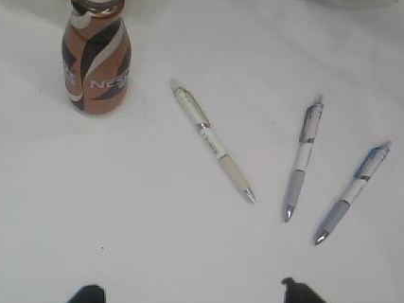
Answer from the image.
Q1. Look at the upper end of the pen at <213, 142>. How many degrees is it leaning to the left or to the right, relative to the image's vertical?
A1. left by 33 deg

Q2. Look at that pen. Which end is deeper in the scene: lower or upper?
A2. upper

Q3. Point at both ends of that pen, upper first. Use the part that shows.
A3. <173, 79> and <253, 203>

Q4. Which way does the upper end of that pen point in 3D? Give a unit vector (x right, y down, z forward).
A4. x=-0.53, y=-0.82, z=0.21

